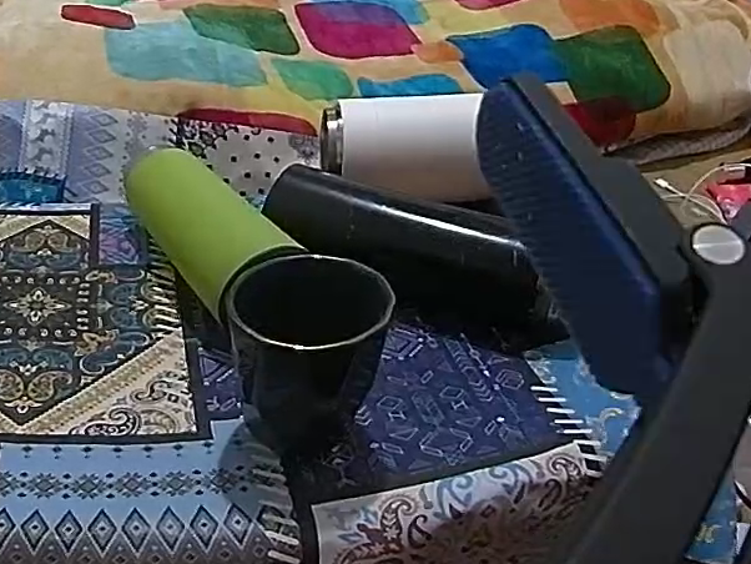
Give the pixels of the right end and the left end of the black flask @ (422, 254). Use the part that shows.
(571, 319) and (275, 180)

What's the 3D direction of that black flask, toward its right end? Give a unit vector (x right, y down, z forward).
x=0.85, y=0.48, z=-0.23

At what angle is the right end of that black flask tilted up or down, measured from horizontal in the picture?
25 degrees down

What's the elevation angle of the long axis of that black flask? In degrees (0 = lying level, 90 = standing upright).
11 degrees

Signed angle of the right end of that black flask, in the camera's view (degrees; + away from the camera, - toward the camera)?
-12

